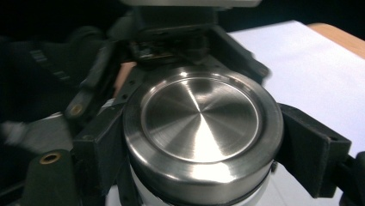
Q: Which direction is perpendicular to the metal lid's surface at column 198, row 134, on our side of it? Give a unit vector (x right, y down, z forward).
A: x=0.00, y=-0.64, z=-0.76
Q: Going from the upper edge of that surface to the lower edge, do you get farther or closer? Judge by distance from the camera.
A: Closer.
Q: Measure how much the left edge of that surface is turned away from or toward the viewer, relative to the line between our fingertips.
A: 1° away from the viewer.
